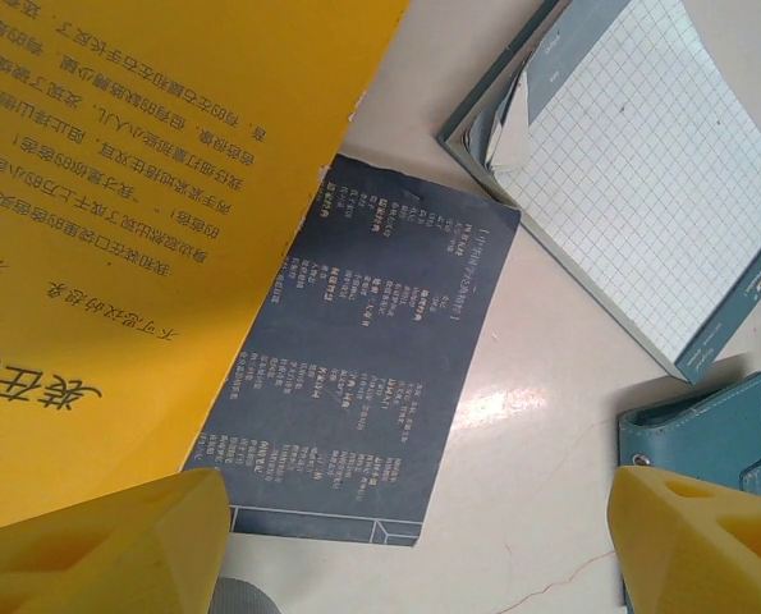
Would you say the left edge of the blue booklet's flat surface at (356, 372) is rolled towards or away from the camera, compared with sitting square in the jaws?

Towards.

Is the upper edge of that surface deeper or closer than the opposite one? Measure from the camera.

Closer.

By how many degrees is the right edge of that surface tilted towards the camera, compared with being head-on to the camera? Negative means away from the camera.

-11

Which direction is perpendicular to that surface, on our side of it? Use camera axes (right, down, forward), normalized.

(0.23, 0.20, -0.95)

